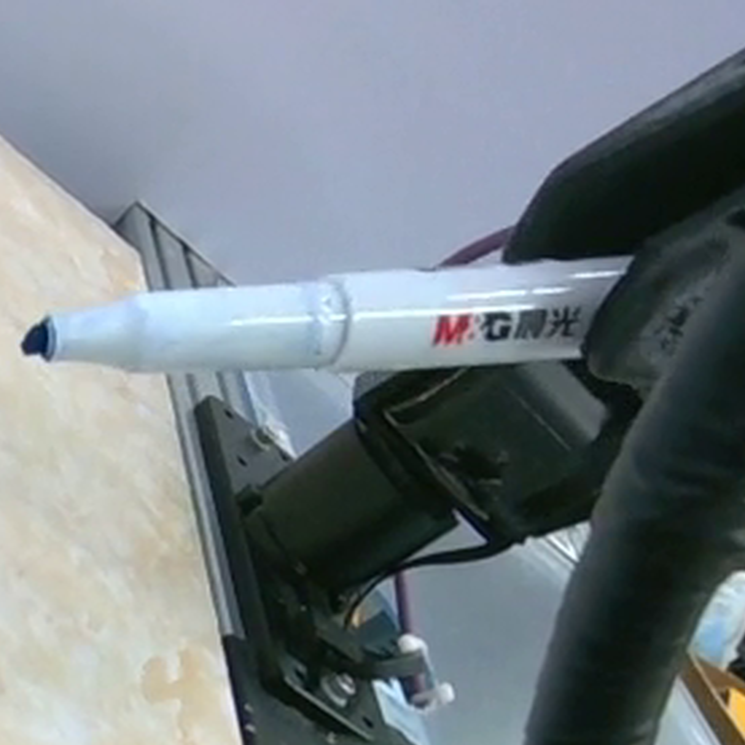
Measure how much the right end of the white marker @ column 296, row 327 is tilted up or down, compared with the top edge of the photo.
3° up
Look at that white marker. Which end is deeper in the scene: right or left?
Right
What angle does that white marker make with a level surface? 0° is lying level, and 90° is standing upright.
38°
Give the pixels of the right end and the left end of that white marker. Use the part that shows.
column 623, row 308 and column 22, row 344
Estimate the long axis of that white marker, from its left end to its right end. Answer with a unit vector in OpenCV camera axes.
(0.90, -0.01, 0.44)
